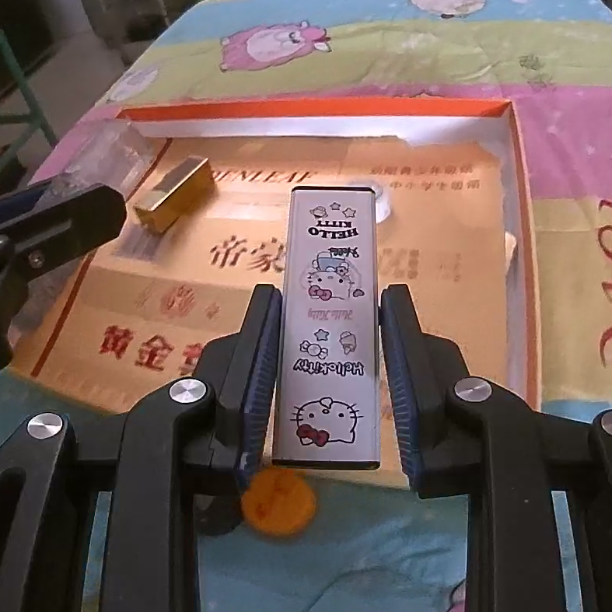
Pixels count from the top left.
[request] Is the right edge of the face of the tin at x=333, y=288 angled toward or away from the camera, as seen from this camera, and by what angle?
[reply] 0°
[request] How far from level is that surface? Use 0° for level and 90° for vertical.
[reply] 14°
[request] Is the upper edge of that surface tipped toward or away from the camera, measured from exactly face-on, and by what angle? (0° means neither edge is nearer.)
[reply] away by 24°
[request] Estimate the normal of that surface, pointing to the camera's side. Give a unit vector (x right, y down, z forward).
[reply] [-0.05, -0.37, -0.93]
